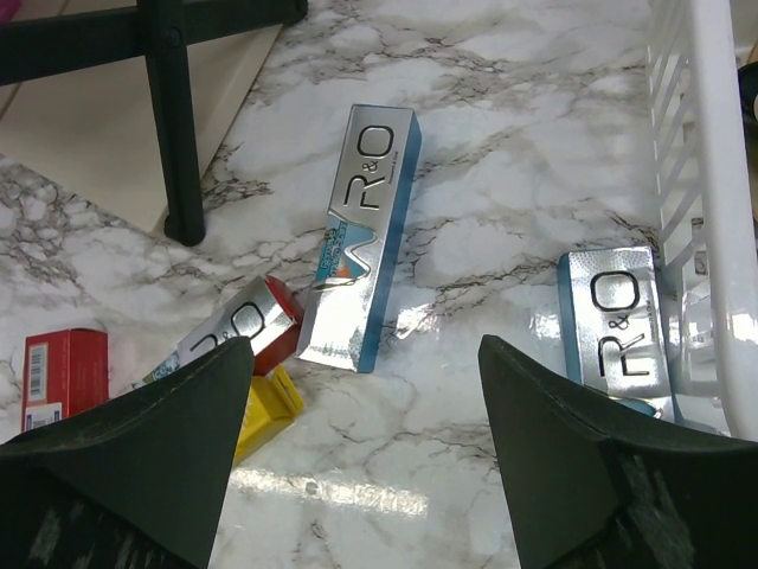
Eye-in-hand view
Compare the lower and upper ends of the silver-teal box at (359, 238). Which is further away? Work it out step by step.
Ends: lower (337, 367); upper (382, 103)
Axis, upper to lower (right, down, forward): [-0.16, 0.98, -0.12]
Result: The upper end
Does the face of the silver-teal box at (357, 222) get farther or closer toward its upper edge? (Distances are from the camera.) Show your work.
Normal (right, down, forward): [-0.27, -0.17, -0.95]
Result: Farther
